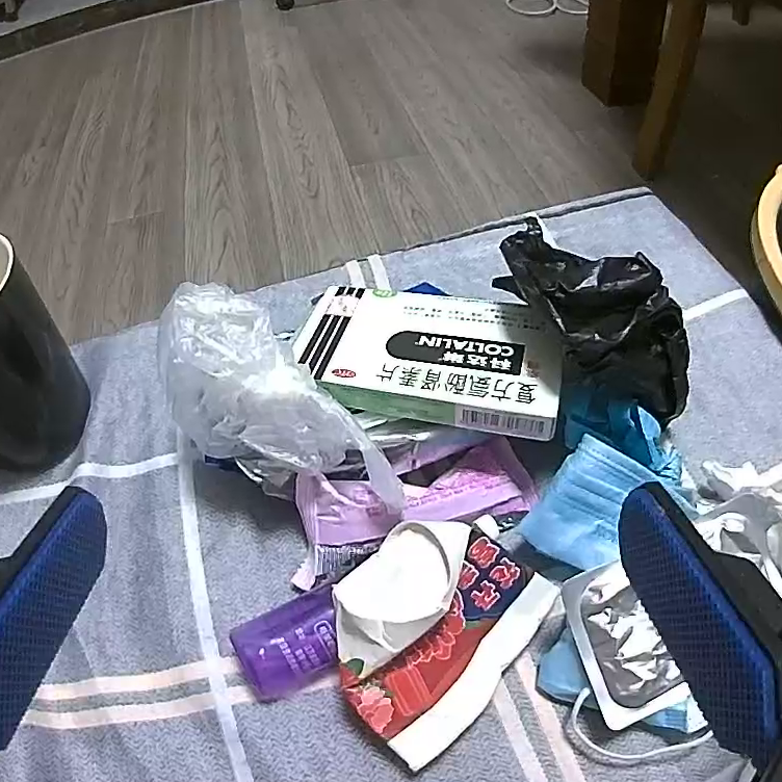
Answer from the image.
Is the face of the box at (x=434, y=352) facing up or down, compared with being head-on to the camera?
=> Up.
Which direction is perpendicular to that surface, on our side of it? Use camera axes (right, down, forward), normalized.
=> (-0.08, -0.66, -0.75)
